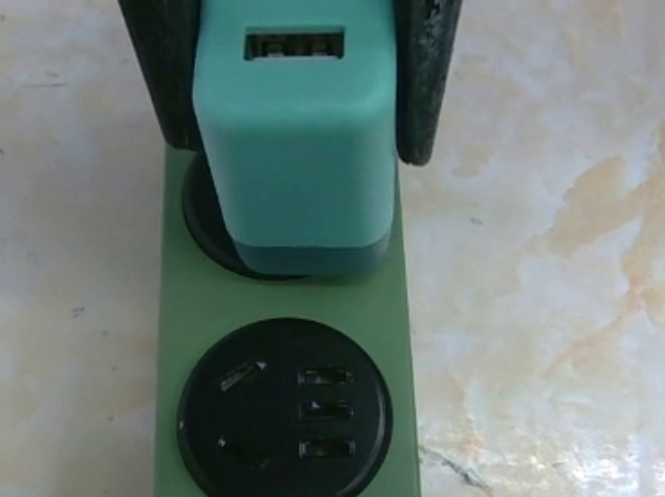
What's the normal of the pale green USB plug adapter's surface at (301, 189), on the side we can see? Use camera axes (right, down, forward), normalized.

(-0.02, 0.86, -0.50)

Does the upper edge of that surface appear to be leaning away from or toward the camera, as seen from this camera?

Toward

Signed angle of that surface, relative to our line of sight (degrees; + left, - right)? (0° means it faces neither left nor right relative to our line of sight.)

4

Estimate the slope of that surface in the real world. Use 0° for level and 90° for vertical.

89°

